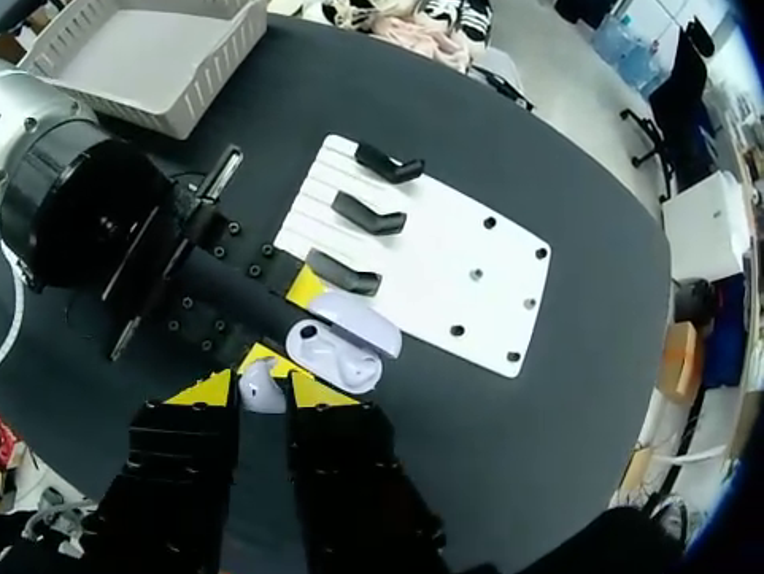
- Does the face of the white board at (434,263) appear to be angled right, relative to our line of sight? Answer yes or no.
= yes
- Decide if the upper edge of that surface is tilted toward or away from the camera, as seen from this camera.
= away
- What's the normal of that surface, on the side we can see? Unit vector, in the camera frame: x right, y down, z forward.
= (0.23, -0.11, -0.97)
